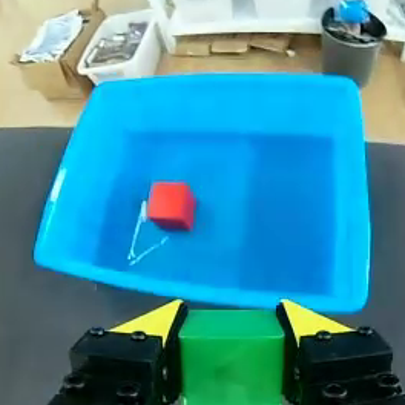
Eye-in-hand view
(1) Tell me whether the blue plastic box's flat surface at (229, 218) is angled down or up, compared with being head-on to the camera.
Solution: Up.
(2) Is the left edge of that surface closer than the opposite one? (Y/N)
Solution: N
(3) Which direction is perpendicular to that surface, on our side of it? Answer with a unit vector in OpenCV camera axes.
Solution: x=-0.25, y=-0.37, z=-0.89
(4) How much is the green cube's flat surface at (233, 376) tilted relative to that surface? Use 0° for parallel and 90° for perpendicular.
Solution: 18°.
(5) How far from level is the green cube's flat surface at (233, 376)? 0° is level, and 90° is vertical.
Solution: 19°.
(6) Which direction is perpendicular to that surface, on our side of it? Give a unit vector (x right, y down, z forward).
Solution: x=-0.05, y=-0.15, z=-0.99
